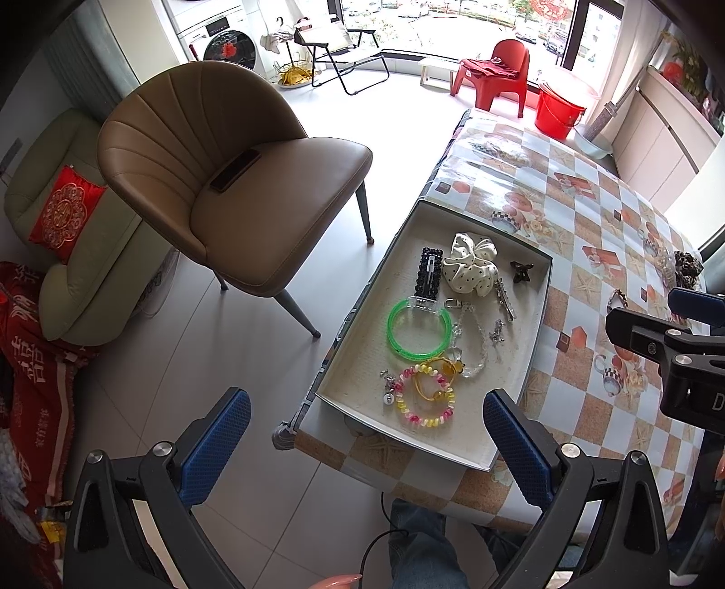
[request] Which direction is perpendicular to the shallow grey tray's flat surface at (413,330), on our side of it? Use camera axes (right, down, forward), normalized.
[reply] x=-0.08, y=-0.40, z=-0.91
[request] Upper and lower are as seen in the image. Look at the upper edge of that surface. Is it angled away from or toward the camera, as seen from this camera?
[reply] Away.
